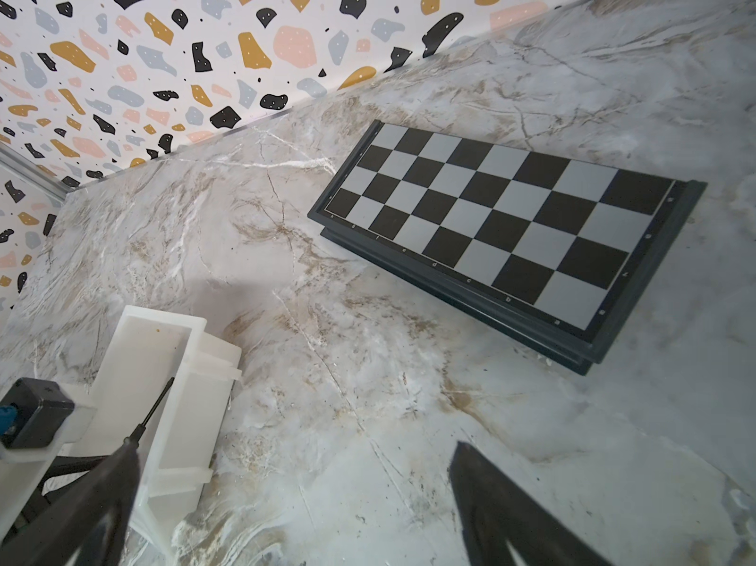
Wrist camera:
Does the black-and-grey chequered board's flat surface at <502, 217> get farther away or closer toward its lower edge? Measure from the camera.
closer
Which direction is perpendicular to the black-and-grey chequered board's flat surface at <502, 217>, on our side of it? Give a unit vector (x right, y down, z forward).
(-0.25, -0.41, -0.88)
